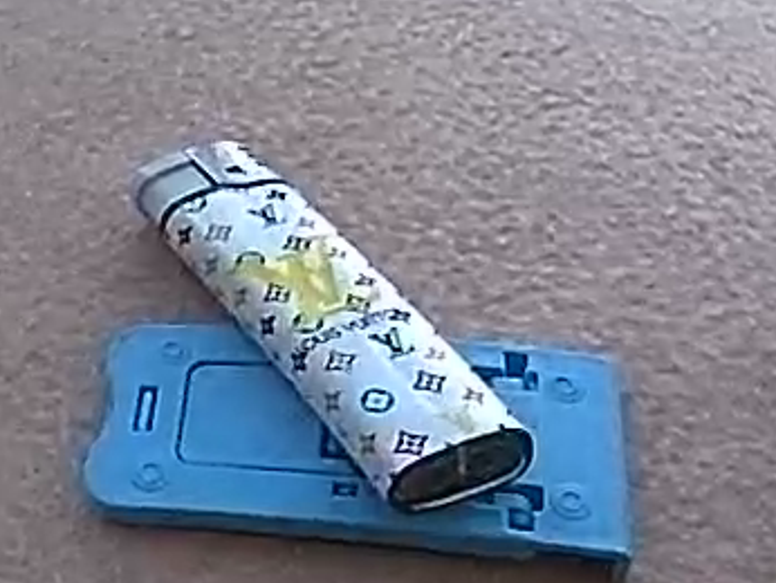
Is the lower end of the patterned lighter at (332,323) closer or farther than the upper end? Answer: Closer
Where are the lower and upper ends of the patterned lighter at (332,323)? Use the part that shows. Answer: (490,506) and (159,154)
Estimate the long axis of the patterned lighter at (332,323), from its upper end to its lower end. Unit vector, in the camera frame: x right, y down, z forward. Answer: [0.52, 0.52, -0.68]
